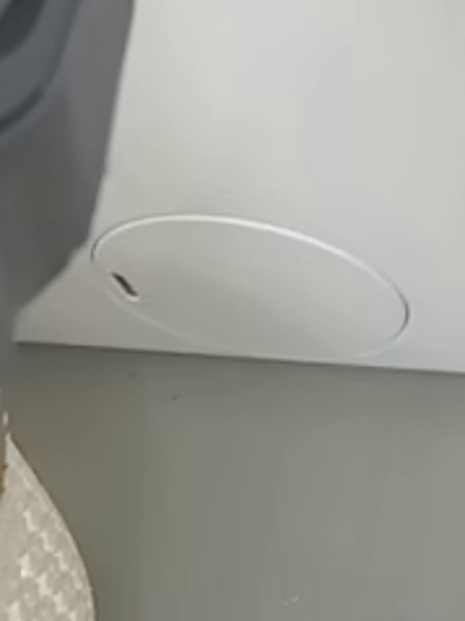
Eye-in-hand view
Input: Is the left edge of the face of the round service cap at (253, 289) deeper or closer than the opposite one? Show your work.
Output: Normal (right, down, forward): [-0.22, 0.90, -0.37]
Result: Deeper
